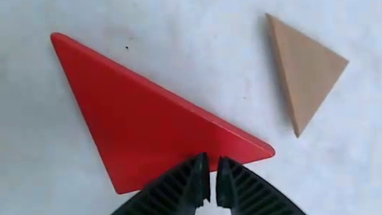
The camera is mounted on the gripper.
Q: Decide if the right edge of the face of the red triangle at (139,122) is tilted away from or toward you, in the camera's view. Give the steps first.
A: Normal (right, down, forward): (-0.14, 0.28, -0.95)
Result: toward
